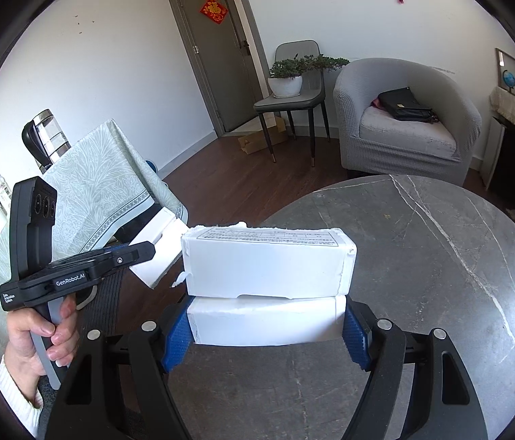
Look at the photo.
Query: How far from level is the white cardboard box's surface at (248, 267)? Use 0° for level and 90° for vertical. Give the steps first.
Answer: Normal (right, down, forward): x=-0.12, y=0.17, z=-0.98
Up: x=-0.25, y=-0.70, z=-0.67
Result: 56°
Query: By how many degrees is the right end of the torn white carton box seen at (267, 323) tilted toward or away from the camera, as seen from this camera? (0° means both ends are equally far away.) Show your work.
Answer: Ends: right (347, 315); left (187, 322)
Axis, left to right (right, down, forward): x=1.00, y=-0.05, z=-0.04
Result: toward by 1°
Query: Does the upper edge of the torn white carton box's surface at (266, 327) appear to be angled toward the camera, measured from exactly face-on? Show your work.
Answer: Normal (right, down, forward): x=-0.03, y=0.19, z=-0.98
Result: yep
